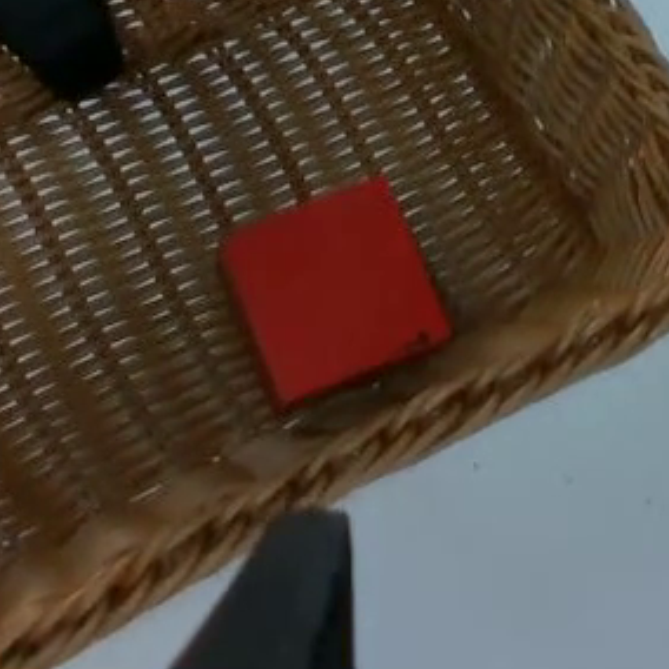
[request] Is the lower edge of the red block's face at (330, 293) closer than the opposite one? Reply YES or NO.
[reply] YES
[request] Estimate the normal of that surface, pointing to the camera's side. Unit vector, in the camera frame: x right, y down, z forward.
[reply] [-0.10, -0.24, -0.97]
